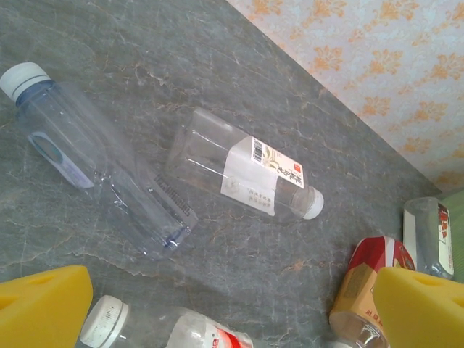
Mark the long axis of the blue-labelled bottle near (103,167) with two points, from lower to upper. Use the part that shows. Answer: (176,247) and (12,68)
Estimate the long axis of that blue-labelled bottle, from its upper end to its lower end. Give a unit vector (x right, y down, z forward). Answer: x=0.62, y=0.76, z=0.20
